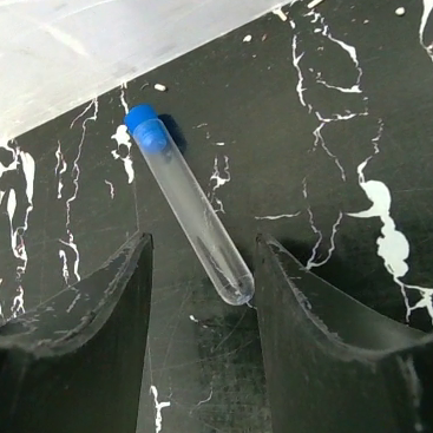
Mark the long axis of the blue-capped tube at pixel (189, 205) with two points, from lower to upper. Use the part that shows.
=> (245, 303) and (134, 107)
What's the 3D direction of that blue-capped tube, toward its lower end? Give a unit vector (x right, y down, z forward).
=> (0.49, 0.83, -0.29)
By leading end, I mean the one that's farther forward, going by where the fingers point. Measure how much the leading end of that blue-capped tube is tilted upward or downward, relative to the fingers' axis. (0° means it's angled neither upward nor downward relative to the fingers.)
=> 17 degrees up
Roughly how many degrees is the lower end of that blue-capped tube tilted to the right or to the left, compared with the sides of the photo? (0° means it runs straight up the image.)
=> 30 degrees right
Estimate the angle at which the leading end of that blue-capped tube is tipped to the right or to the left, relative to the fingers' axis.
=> 30 degrees left
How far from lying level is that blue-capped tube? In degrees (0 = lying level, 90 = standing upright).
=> 5 degrees
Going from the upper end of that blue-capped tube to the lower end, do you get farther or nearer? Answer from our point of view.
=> Nearer
